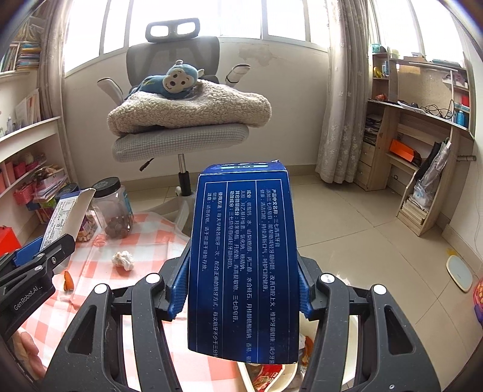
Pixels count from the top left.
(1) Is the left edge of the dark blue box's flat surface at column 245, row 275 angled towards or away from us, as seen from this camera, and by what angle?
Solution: 5 degrees away
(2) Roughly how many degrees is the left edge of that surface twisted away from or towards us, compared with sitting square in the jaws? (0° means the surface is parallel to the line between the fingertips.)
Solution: 7 degrees away
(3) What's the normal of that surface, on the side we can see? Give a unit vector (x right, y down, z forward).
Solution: [-0.12, -0.41, -0.91]
